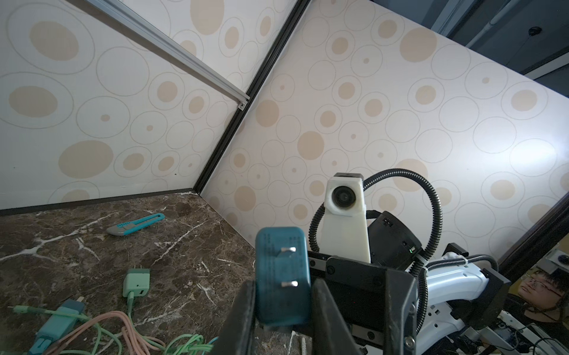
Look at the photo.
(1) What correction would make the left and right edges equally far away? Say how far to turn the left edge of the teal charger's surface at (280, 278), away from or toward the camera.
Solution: turn it 6° away from the camera
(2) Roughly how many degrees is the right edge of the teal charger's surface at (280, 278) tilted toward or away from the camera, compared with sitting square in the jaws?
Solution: 6° away from the camera
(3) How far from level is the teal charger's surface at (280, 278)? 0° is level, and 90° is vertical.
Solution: 56°
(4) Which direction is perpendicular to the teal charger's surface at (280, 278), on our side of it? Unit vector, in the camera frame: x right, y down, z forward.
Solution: x=0.13, y=-0.38, z=-0.91
